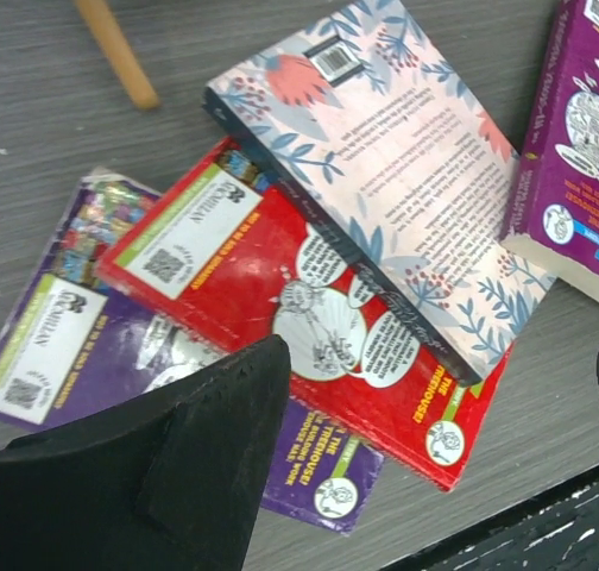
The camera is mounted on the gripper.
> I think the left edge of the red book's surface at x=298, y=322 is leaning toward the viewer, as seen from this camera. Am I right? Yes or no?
yes
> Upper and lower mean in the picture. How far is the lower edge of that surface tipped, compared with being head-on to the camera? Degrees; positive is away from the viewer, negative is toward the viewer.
-14
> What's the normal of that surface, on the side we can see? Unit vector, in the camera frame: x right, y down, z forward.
[0.26, -0.29, -0.92]
